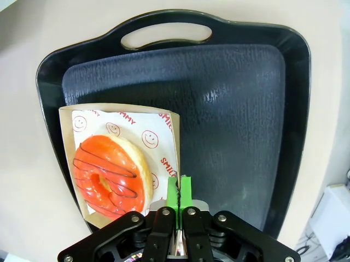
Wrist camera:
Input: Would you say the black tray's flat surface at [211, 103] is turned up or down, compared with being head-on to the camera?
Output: Down
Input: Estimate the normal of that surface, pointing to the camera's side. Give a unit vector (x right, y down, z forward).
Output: [-0.02, 0.37, -0.93]
